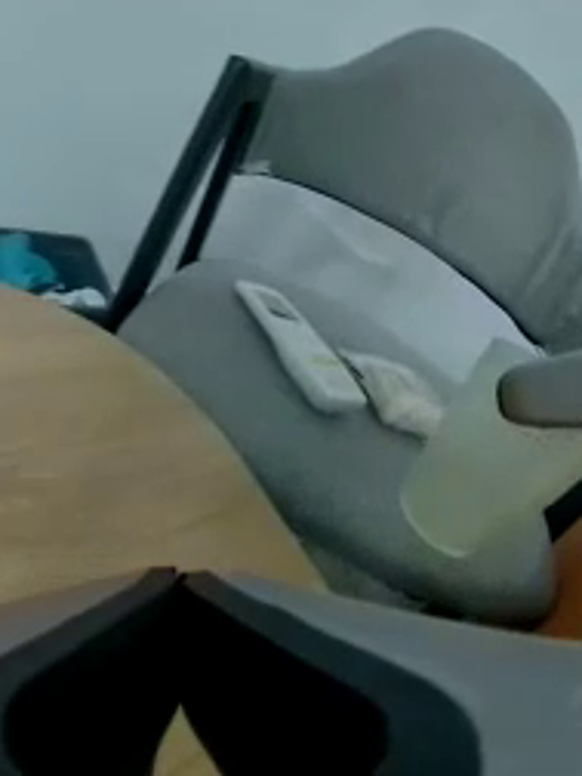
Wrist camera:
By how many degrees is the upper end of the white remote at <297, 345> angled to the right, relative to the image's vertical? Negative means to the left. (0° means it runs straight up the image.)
-38
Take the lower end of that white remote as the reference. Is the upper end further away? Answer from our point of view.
yes
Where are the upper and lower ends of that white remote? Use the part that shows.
<243, 277> and <351, 415>
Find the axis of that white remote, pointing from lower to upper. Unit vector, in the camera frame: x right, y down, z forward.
[-0.47, -0.68, 0.57]
